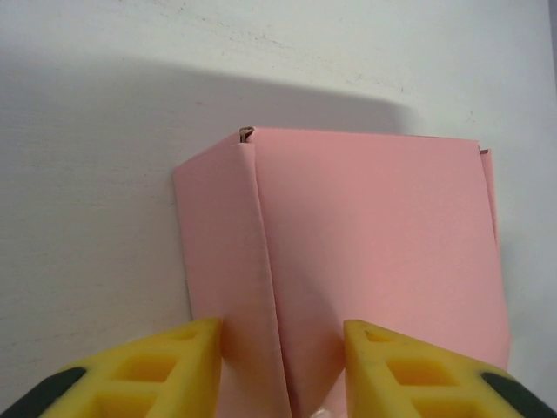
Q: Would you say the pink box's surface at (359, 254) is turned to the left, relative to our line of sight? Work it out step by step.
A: Normal (right, down, forward): (0.61, -0.11, -0.78)
Result: no
